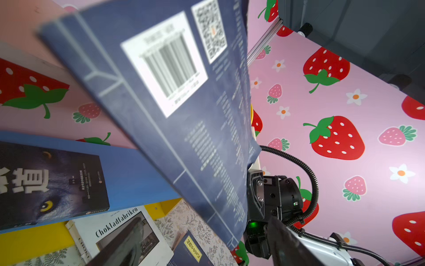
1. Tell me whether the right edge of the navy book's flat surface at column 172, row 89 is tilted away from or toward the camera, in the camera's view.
Away from the camera
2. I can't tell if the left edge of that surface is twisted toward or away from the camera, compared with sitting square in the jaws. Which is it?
Toward the camera
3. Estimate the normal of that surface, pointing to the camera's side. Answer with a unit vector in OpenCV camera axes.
[0.80, 0.17, -0.58]
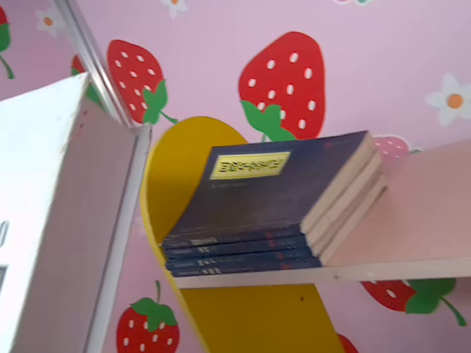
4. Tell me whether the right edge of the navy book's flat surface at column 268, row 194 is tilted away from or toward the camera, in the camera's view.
Toward the camera
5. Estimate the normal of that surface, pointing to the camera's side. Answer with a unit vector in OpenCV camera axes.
[-0.49, -0.81, -0.30]
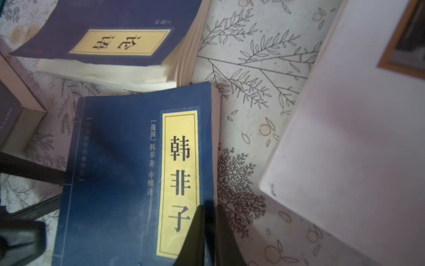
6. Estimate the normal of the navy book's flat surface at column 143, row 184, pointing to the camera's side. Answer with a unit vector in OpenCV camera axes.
[-0.28, -0.13, -0.95]
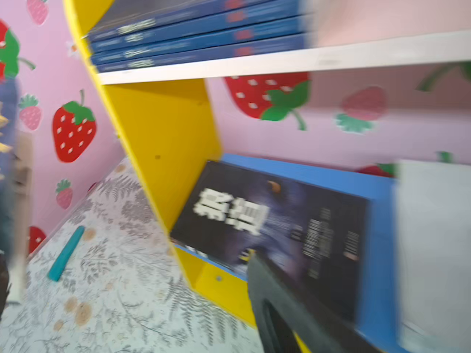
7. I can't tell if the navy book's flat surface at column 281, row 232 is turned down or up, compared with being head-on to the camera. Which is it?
Up
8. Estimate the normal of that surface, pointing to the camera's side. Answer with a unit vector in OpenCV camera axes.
[-0.13, -0.68, -0.72]
